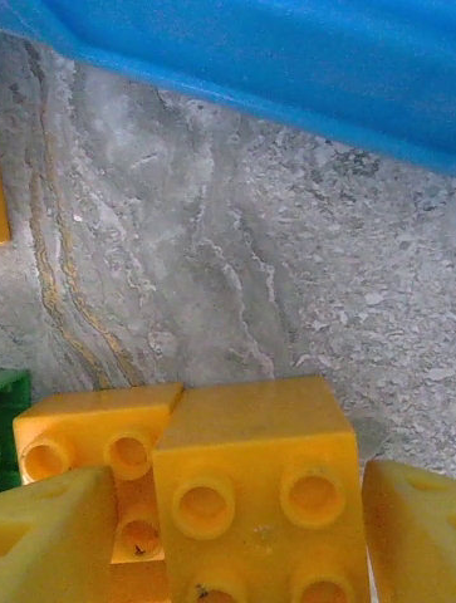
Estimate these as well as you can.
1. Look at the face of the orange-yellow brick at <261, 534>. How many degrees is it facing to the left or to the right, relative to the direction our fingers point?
To the left by 1°
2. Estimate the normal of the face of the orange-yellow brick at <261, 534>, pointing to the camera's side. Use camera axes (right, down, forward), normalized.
[-0.04, 0.01, -1.00]
